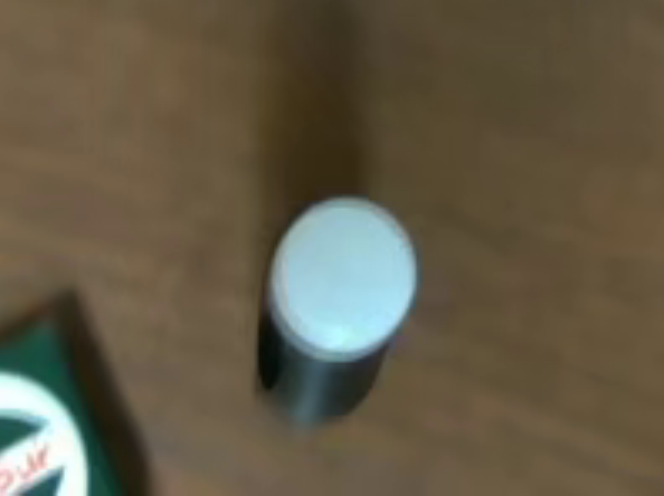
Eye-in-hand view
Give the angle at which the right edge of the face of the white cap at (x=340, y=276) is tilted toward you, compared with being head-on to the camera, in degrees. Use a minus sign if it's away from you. -6
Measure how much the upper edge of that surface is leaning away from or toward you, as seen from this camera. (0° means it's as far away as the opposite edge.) away by 7 degrees
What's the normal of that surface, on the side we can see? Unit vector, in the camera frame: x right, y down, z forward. x=0.09, y=-0.15, z=-0.98
